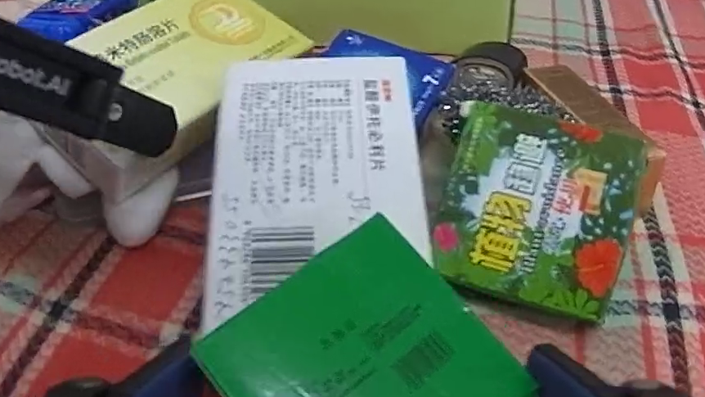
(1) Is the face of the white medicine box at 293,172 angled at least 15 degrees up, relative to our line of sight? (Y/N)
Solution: Y
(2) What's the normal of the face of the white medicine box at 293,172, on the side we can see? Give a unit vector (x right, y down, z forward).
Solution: x=0.03, y=-0.61, z=-0.79
